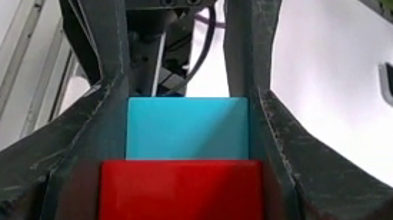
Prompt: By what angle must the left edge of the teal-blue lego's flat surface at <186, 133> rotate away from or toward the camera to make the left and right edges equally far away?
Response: turn it 3 degrees toward the camera

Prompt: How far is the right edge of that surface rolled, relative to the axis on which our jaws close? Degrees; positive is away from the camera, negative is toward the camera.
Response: 0

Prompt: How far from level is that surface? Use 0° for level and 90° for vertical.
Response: 40 degrees

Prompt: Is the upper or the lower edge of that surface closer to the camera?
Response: lower

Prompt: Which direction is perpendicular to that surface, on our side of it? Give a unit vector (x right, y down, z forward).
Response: [-0.03, -0.29, -0.96]

